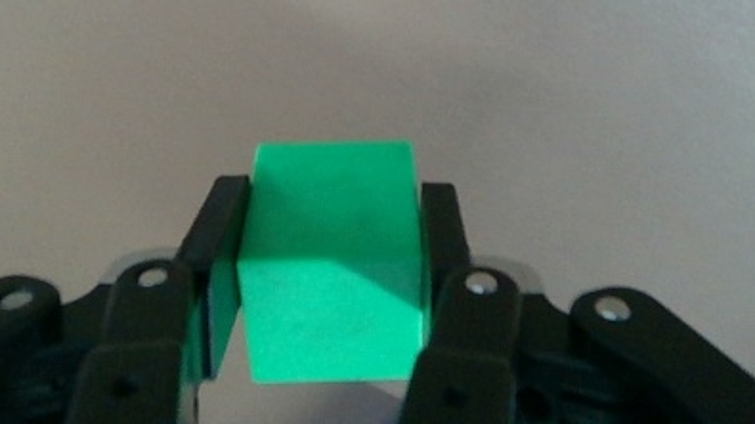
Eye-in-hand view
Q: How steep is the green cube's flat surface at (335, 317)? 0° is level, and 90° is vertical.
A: 2°
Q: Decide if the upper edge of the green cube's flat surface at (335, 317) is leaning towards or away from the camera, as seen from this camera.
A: Towards
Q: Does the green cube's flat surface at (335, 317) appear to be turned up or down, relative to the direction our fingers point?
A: Down
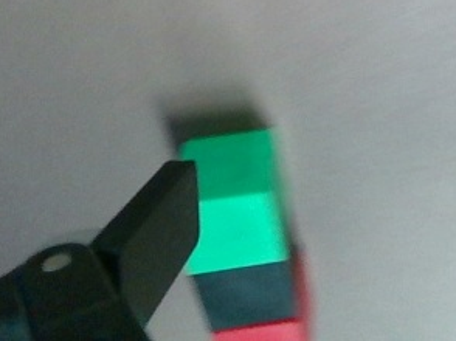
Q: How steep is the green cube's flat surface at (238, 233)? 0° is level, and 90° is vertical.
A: 3°
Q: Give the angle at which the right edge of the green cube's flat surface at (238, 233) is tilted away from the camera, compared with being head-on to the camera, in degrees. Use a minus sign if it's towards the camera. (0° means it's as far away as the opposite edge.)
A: -7
